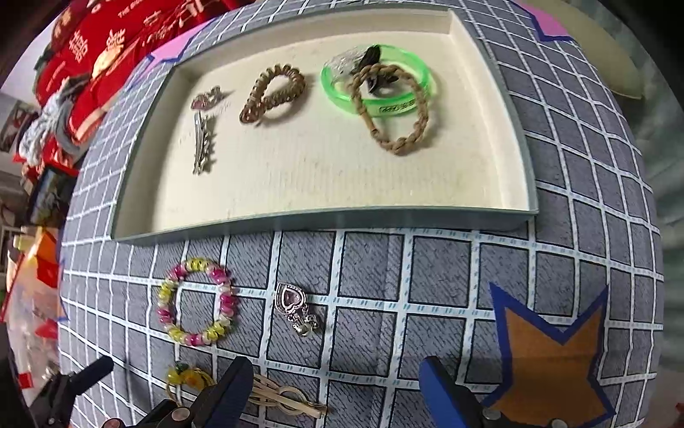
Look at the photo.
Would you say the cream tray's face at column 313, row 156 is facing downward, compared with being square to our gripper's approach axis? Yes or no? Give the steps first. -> Normal (right, down, forward): [-0.19, -0.33, -0.93]
Fingers: [-0.03, 0.04, 1.00]
Result: no
